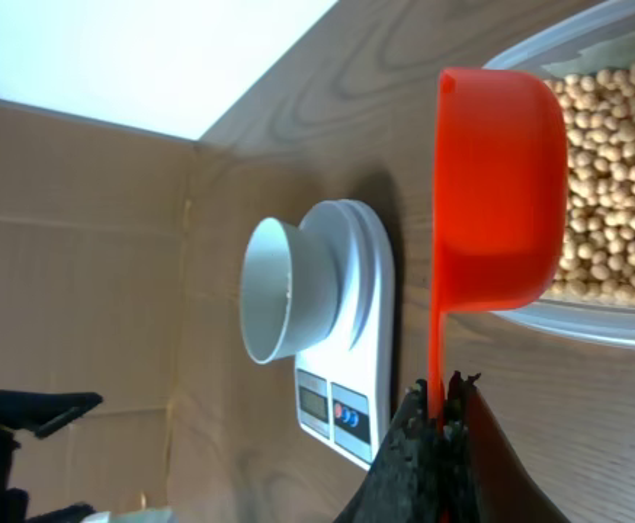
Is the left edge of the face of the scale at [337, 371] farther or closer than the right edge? farther
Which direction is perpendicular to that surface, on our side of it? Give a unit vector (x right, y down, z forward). (-0.90, 0.05, -0.42)
